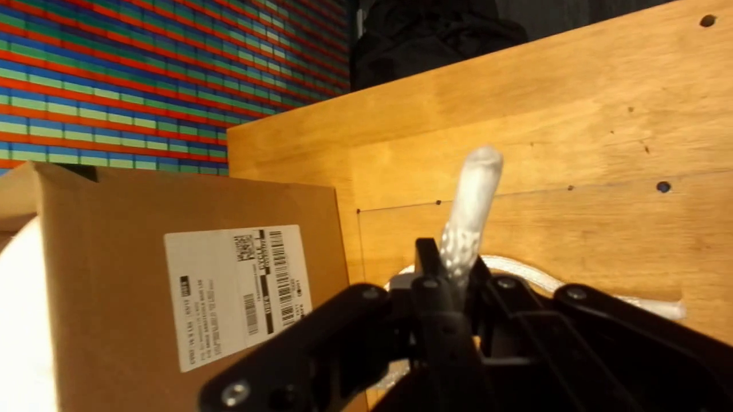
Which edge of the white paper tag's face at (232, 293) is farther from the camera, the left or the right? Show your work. Normal (right, down, forward): [0.84, -0.20, -0.50]
Result: the right edge
